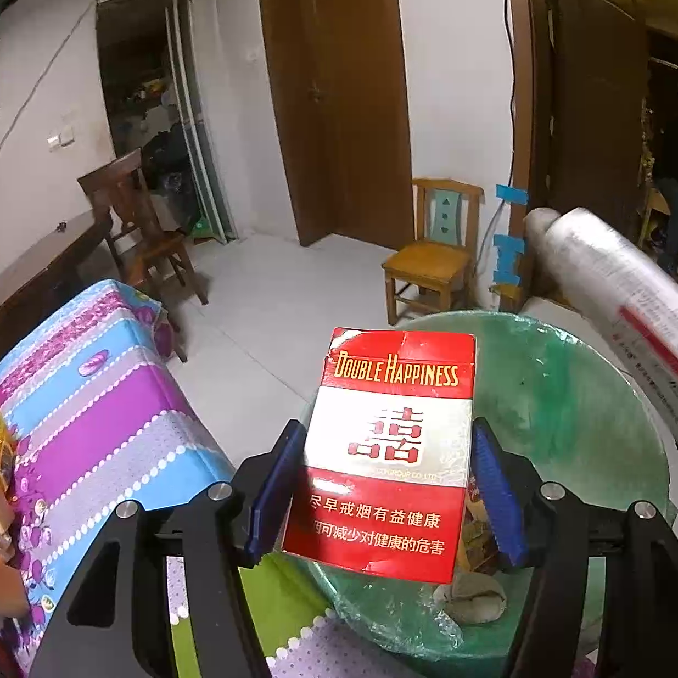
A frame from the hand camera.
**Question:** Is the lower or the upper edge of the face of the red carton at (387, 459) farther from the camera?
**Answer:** The upper edge.

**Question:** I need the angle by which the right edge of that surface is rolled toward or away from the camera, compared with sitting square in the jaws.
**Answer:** 8 degrees toward the camera.

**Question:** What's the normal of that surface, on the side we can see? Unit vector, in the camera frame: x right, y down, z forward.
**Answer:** [-0.24, -0.48, -0.84]

